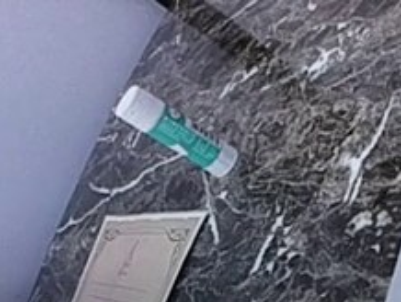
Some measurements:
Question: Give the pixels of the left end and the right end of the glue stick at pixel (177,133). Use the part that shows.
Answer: (122,97) and (231,170)

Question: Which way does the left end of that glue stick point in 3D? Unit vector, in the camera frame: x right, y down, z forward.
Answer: [-0.75, -0.53, -0.38]

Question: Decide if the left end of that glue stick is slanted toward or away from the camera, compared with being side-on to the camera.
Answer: toward

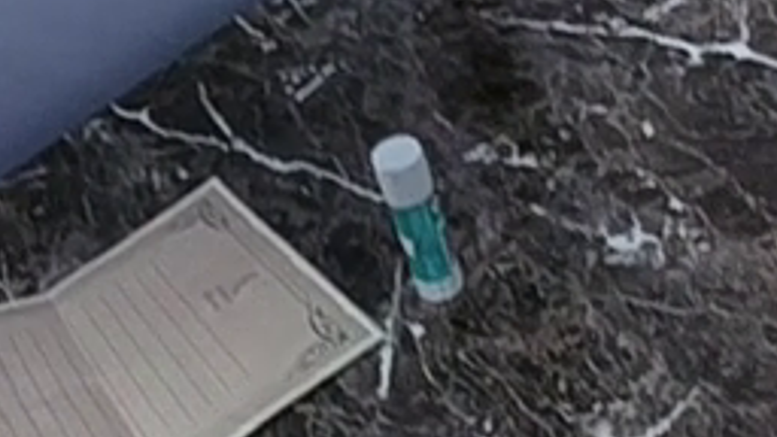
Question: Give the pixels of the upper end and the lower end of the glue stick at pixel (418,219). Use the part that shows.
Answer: (391,137) and (444,302)

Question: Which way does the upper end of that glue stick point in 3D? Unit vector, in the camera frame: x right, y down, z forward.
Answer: [-0.25, -0.73, -0.64]

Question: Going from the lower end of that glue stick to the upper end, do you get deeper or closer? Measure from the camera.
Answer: closer

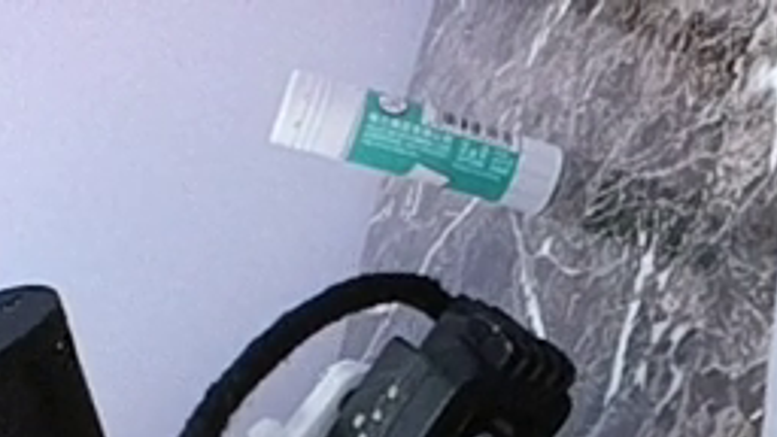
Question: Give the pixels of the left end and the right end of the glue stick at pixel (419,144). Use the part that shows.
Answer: (281,105) and (555,187)

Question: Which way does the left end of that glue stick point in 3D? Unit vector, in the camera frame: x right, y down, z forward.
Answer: [-0.94, -0.29, -0.17]

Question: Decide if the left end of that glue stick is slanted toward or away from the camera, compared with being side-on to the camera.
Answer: toward

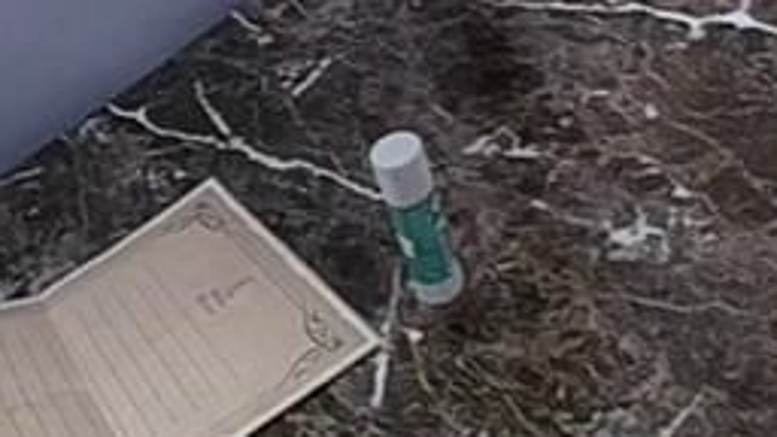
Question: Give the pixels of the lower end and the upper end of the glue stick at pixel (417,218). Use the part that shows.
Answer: (442,303) and (390,134)

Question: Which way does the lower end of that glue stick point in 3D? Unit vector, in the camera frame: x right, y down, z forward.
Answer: [0.26, 0.72, 0.64]

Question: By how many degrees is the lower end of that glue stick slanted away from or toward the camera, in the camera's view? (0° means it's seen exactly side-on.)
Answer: away by 41°

